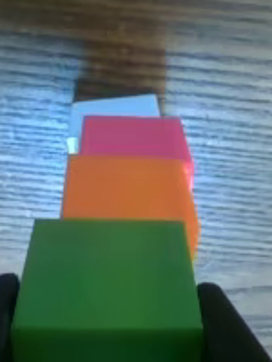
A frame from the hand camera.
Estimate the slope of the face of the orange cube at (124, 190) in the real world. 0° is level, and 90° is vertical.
80 deg
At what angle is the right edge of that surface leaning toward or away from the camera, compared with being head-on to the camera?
3 deg away
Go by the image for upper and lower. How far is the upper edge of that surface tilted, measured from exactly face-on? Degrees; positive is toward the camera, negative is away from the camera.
-51
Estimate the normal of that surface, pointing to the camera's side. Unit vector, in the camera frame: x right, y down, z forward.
x=0.05, y=-0.78, z=-0.62
